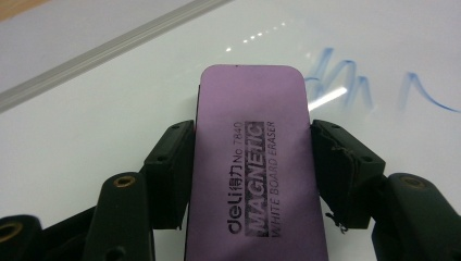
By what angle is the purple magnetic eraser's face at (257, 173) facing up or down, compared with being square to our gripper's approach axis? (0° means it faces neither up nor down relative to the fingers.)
Up by 43°.
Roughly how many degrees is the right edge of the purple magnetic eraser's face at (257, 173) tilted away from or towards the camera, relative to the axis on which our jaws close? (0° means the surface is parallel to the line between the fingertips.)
0°.
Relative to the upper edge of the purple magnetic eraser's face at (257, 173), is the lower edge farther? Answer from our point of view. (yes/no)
No.
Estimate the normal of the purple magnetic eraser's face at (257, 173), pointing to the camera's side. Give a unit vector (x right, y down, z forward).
[0.00, -0.43, -0.90]
